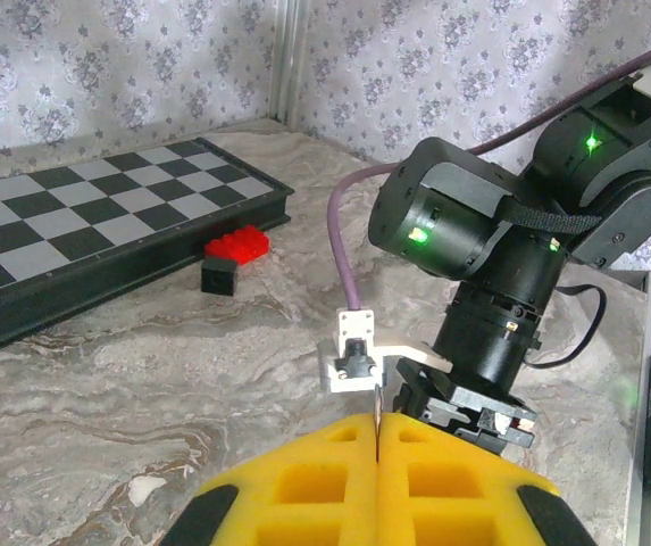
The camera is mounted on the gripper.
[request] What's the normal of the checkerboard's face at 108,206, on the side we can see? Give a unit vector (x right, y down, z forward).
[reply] (0.16, -0.78, -0.60)
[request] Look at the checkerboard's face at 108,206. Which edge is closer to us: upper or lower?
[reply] Lower
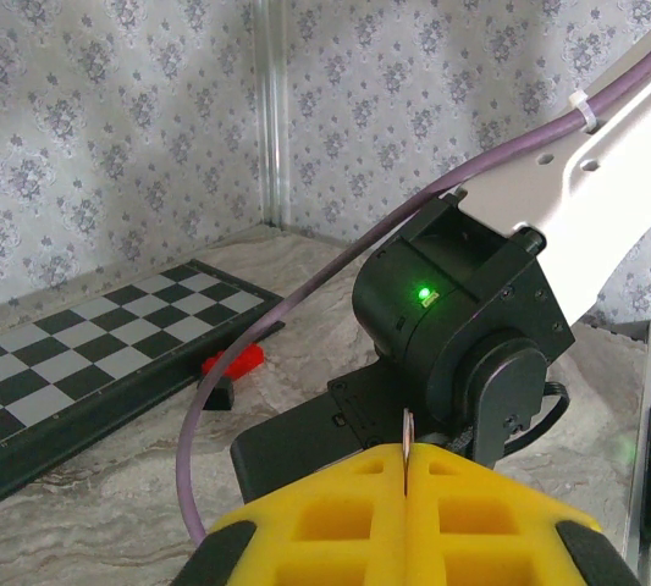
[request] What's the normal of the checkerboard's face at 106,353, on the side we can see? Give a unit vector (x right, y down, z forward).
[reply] (0.02, -0.87, -0.50)
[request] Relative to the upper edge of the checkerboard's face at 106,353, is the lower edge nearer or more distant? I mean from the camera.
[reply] Nearer
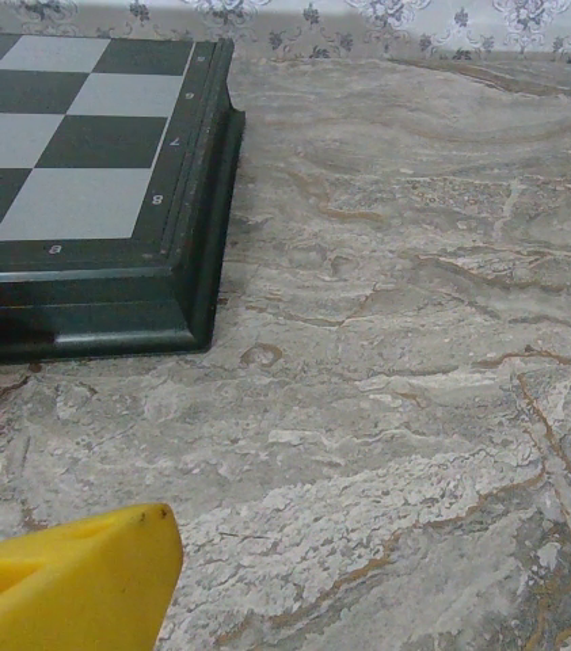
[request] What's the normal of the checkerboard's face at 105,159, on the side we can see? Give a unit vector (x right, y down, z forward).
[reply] (-0.11, -0.66, -0.74)
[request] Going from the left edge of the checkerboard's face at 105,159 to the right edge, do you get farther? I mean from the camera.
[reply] No
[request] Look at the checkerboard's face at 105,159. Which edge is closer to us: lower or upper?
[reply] Lower
